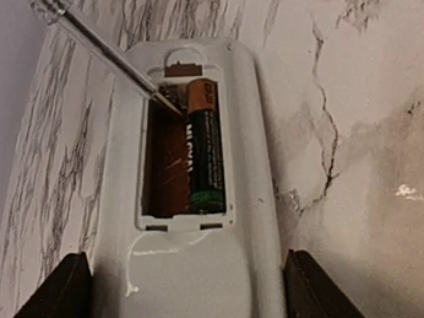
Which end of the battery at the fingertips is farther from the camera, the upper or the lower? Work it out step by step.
Ends: lower column 207, row 213; upper column 200, row 78
Axis, upper to lower (right, down, forward): [0.06, 0.85, -0.52]
Result: Upper
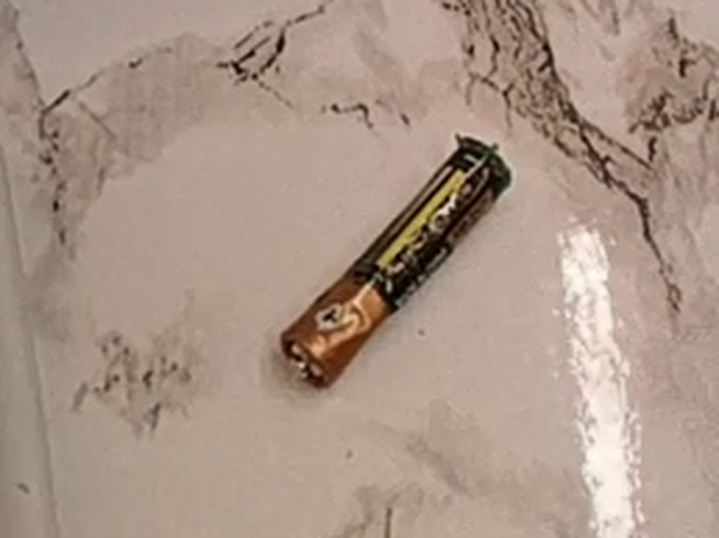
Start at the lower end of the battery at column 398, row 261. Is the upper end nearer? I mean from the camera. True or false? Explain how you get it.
Ends: upper column 496, row 151; lower column 294, row 366
Axis, lower to upper (right, down, forward): [0.66, -0.65, 0.37]
Result: False
